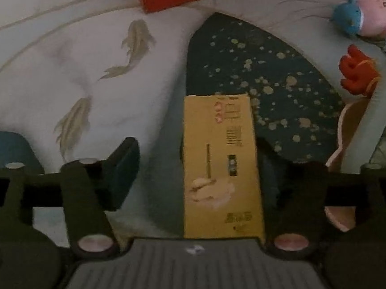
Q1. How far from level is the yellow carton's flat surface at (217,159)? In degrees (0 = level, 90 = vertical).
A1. 5°

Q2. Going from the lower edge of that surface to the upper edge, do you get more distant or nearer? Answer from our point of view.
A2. more distant

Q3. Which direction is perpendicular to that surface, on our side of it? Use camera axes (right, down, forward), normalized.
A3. x=-0.10, y=-0.44, z=-0.89

